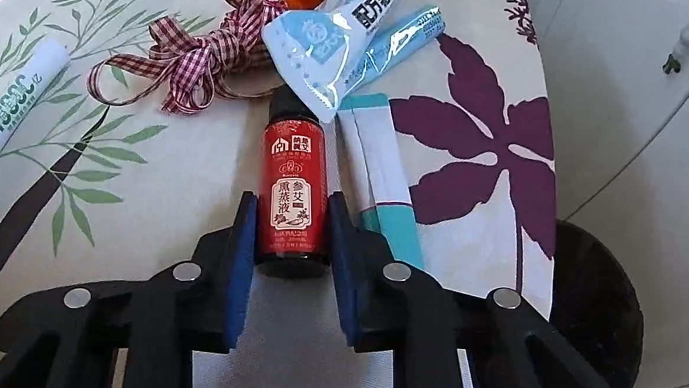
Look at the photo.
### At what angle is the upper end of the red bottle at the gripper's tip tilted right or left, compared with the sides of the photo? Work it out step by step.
Ends: upper [293, 85]; lower [291, 278]
Result: 0 deg

